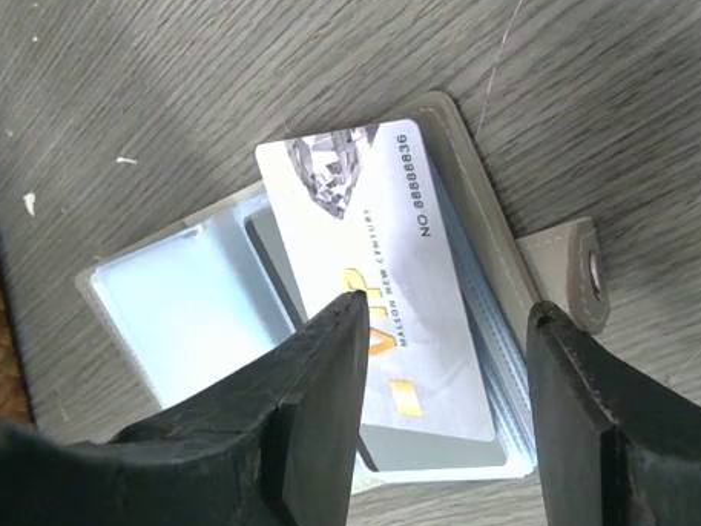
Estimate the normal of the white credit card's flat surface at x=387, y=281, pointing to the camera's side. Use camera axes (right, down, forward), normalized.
[-0.56, 0.39, -0.73]
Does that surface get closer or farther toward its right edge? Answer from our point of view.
closer
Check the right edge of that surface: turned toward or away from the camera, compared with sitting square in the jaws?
toward
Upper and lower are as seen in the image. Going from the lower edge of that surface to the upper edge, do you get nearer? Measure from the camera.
yes
